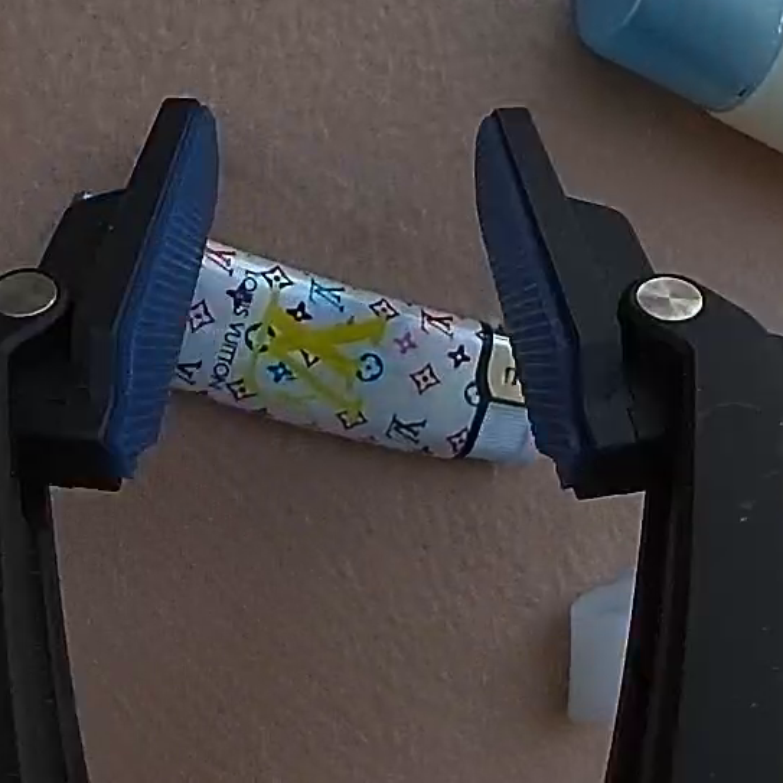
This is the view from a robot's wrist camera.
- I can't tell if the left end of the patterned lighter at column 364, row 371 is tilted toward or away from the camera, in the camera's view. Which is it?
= toward the camera
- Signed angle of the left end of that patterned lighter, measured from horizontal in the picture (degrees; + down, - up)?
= -17
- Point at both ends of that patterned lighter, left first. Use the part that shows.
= column 182, row 307 and column 550, row 421
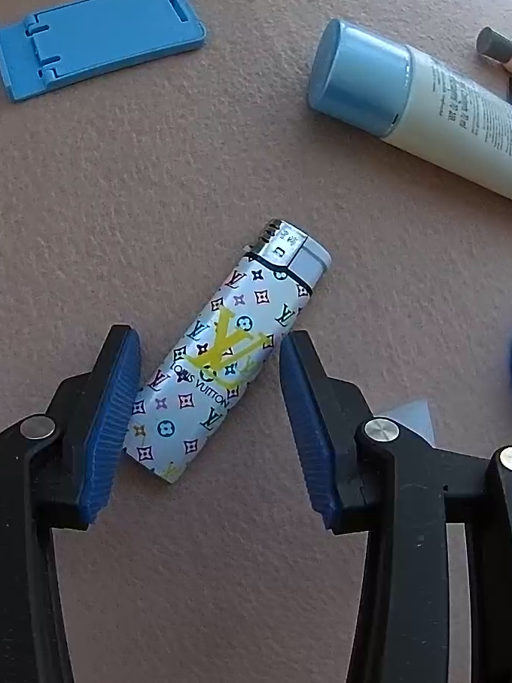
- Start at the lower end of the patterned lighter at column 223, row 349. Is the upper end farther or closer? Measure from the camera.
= farther
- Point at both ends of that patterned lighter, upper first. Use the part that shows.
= column 301, row 230 and column 142, row 465
